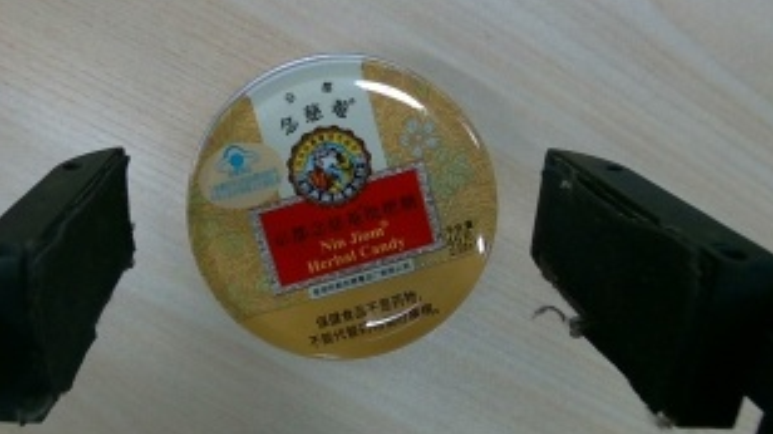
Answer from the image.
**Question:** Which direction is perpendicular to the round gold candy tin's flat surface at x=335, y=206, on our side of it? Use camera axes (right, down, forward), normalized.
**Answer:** (0.20, 0.28, -0.94)

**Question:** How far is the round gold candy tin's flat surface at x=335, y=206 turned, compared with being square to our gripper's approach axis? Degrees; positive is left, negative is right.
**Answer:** -1

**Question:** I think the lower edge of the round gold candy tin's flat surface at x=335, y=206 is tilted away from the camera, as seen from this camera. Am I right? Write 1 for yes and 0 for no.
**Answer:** 1

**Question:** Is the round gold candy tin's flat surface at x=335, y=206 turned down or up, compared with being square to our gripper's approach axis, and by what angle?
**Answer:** Up by 10 degrees

